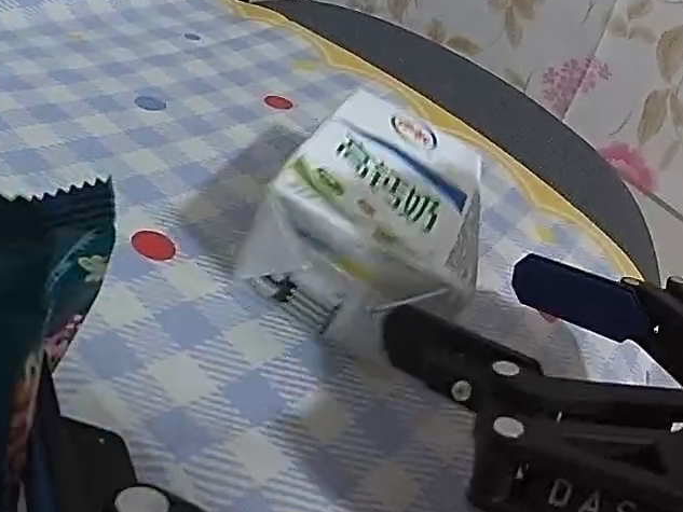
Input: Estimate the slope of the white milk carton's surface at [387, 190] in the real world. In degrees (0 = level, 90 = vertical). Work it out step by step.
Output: Normal (right, down, forward): [0.44, -0.63, -0.64]
Up: [0.31, -0.71, -0.63]
Result: 9 degrees
